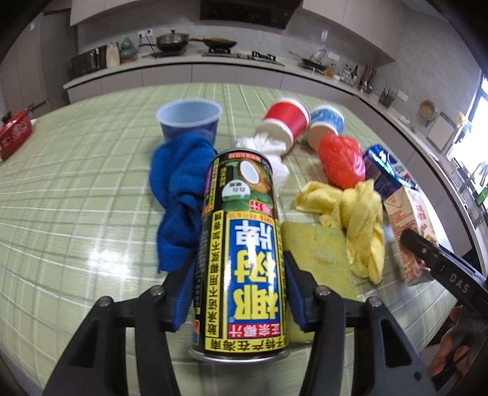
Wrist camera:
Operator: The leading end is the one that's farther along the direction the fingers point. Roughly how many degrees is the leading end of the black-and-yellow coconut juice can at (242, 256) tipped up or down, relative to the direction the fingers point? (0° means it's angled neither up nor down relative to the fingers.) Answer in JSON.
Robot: {"direction": "up", "degrees": 43}
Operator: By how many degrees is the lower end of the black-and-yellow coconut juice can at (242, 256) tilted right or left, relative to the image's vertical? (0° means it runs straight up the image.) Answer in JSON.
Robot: {"direction": "right", "degrees": 1}
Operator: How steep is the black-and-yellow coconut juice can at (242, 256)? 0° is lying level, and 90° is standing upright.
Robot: 6 degrees
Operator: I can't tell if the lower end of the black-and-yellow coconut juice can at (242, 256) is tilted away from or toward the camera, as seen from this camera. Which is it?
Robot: toward
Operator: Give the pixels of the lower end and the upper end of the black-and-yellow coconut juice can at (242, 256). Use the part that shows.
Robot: (244, 362) and (239, 148)
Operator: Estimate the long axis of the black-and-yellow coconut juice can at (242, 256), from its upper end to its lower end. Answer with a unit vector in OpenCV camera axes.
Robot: (0.03, 0.82, -0.57)
